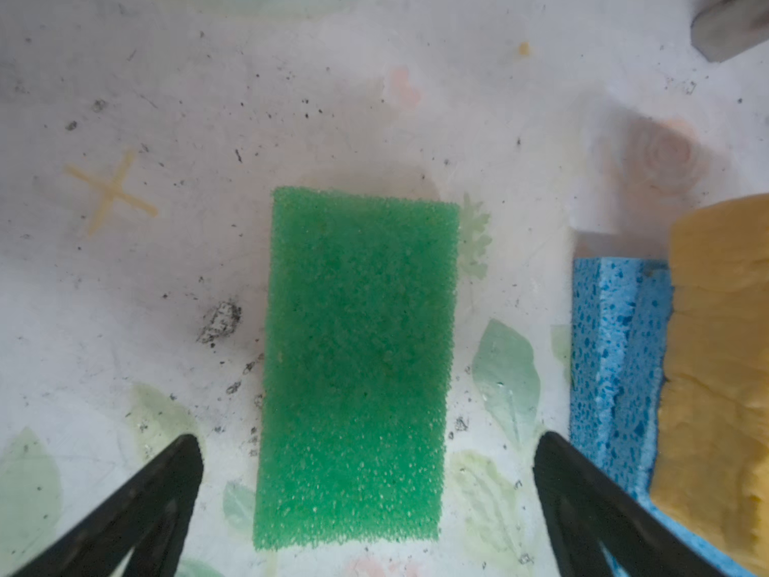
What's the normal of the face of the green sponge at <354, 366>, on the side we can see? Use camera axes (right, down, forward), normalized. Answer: (0.16, 0.08, -0.98)
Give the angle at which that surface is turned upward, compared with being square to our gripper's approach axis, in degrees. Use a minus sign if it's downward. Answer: 26
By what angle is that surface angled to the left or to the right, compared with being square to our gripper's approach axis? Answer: 7° to the right.
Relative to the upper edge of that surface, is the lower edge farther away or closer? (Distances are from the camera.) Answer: Farther away.
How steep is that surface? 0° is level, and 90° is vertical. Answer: 3°.
